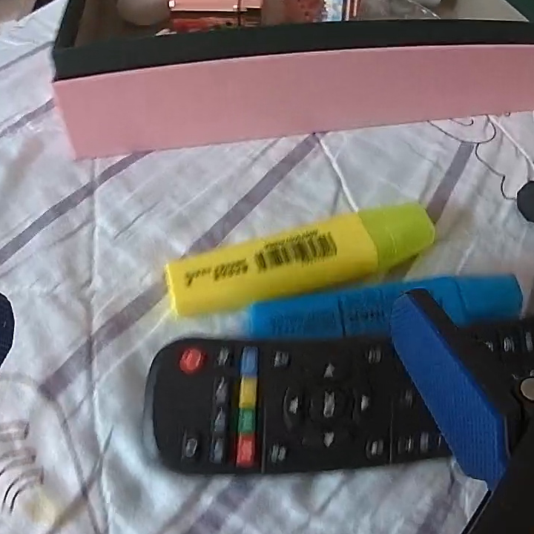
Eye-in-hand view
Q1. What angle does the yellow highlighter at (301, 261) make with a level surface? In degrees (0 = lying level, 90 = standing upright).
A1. 3 degrees

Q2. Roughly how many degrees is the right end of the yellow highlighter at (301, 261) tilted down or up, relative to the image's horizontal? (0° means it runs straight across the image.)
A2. 15 degrees up

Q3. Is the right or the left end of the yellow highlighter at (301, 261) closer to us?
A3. left

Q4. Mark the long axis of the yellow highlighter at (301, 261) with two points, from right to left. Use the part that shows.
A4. (433, 221) and (166, 293)

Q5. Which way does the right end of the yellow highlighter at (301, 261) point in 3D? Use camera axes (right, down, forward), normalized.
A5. [0.96, -0.24, 0.15]

